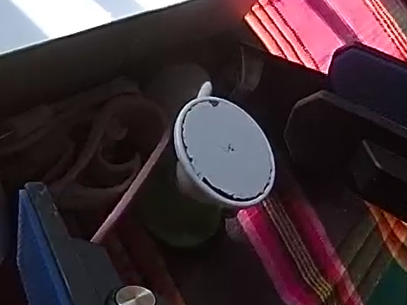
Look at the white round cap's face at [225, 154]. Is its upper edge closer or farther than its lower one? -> farther
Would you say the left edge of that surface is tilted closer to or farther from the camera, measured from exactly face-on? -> closer
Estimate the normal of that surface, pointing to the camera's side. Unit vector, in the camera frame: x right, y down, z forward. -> [0.55, -0.47, -0.69]
